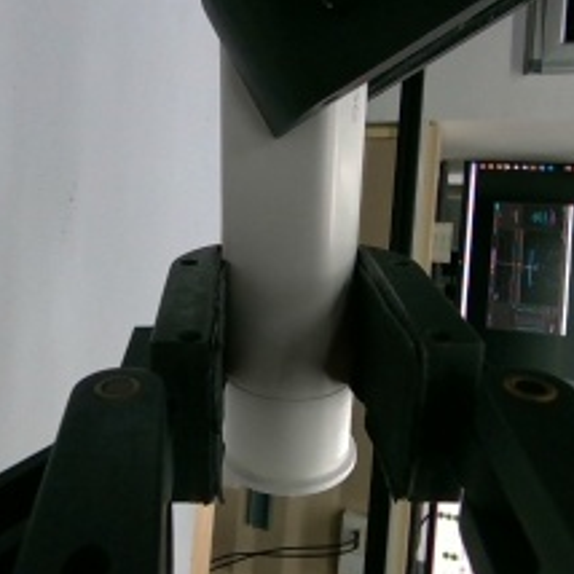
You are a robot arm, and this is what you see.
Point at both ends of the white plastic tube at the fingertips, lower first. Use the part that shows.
(280, 495) and (300, 54)
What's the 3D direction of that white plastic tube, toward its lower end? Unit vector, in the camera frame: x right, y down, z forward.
x=-0.04, y=0.94, z=0.32
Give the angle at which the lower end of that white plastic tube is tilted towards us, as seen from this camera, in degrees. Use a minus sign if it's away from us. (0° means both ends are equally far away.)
-20
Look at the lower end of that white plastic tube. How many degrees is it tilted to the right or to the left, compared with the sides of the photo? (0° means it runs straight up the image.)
Left by 3°.
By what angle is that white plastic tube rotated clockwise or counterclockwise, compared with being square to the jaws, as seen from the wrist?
CW by 1°.
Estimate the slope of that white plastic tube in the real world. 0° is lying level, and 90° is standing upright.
2°.
